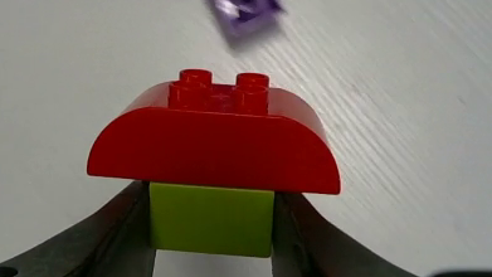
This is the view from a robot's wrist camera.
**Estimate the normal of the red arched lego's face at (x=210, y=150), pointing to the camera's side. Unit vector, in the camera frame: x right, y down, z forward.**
[0.00, 0.27, -0.96]

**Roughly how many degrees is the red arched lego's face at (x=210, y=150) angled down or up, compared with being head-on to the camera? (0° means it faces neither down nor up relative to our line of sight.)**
down by 17°

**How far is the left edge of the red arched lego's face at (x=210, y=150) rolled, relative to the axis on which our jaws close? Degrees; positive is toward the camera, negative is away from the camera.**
-1

